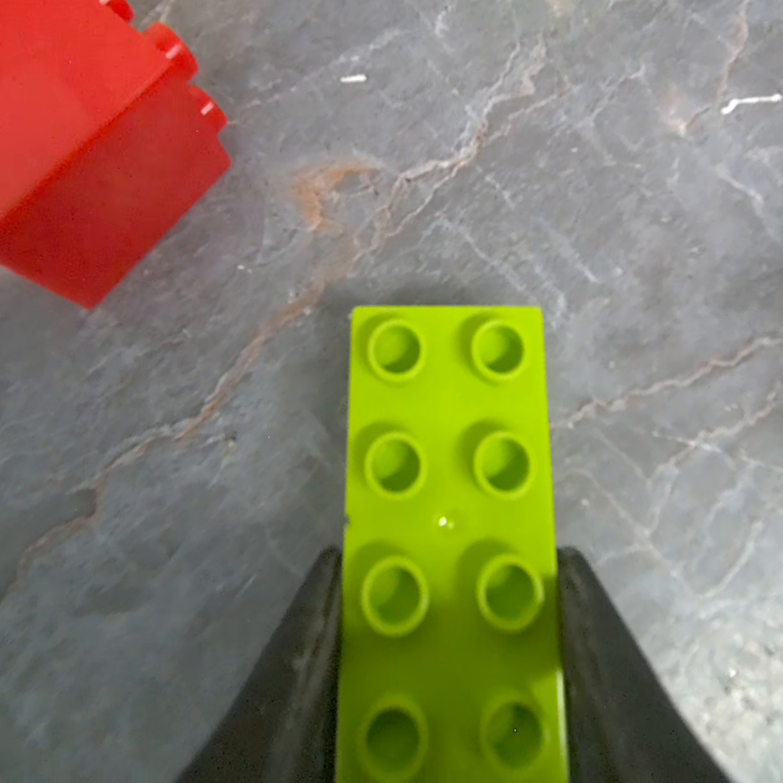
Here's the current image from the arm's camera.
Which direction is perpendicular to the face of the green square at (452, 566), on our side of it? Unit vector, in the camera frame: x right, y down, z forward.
x=-0.06, y=-0.13, z=-0.99
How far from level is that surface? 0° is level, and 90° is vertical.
2 degrees.
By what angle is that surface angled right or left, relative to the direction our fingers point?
Right by 3 degrees.
